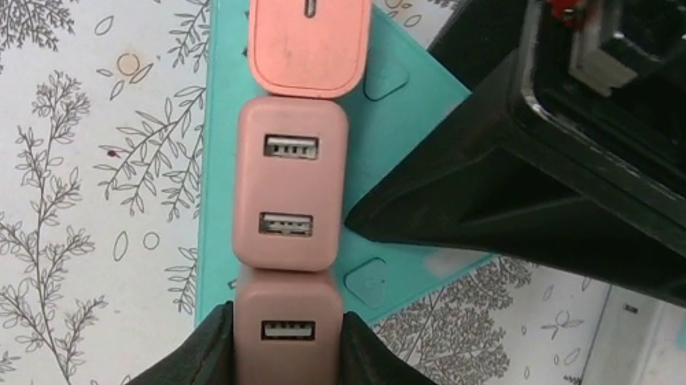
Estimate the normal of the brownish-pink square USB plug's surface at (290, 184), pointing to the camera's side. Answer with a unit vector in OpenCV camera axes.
(0.15, 0.04, -0.99)
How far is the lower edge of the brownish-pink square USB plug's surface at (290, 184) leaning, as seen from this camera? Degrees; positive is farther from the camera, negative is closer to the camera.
1
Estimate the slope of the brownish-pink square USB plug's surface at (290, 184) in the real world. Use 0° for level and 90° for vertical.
9°.
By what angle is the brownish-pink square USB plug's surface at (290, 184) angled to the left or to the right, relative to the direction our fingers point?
To the right by 5°.
